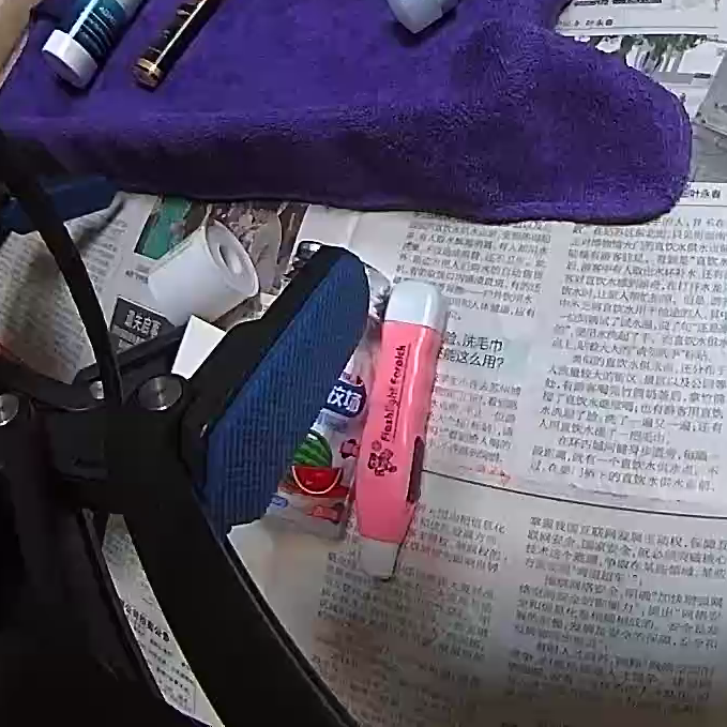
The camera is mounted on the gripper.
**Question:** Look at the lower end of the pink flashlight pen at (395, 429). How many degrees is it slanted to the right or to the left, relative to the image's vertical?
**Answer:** 7 degrees left

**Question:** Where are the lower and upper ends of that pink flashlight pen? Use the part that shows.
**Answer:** (381, 577) and (417, 280)

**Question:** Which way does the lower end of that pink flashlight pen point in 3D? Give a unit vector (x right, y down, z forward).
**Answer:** [-0.20, 0.97, -0.14]

